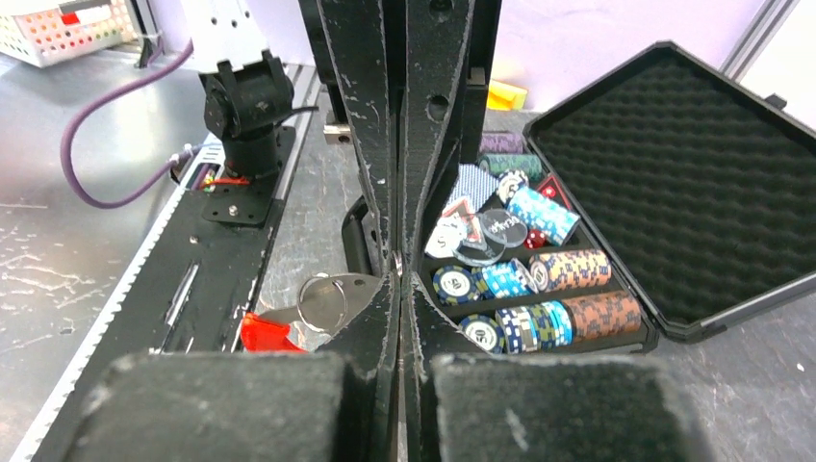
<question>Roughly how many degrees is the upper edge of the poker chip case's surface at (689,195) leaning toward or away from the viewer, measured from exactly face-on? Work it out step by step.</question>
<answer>Normal (right, down, forward): x=-0.51, y=-0.47, z=-0.72
Result: 32° away from the viewer</answer>
